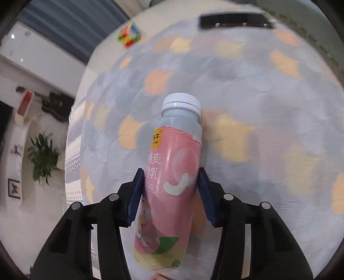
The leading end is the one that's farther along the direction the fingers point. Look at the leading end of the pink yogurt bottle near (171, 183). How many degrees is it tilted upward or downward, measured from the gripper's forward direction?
up by 58 degrees
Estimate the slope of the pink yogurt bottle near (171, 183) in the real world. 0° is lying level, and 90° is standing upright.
5 degrees
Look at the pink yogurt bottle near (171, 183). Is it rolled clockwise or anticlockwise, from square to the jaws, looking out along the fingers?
clockwise
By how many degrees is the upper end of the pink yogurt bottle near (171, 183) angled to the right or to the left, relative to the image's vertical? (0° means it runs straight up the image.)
right by 9 degrees
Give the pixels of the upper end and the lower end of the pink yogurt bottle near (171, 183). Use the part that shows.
(184, 93) and (156, 271)
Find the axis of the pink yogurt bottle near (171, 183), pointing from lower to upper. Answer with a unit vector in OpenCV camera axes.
x=0.15, y=-0.95, z=0.29
